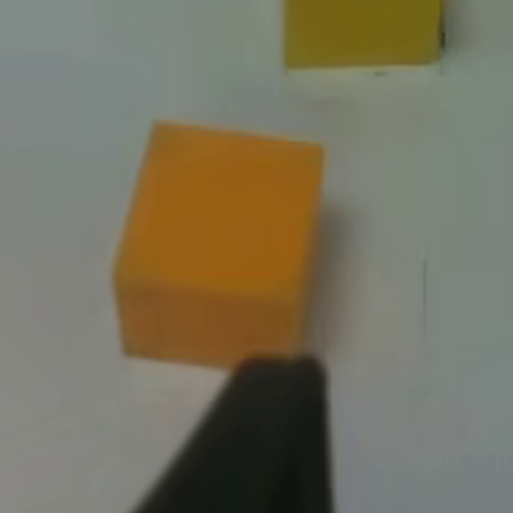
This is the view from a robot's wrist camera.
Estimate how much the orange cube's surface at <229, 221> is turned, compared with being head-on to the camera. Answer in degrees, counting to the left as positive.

2

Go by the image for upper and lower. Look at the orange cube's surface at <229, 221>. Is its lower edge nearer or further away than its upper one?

nearer

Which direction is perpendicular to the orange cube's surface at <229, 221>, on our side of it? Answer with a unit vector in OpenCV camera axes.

(-0.01, -0.50, -0.87)

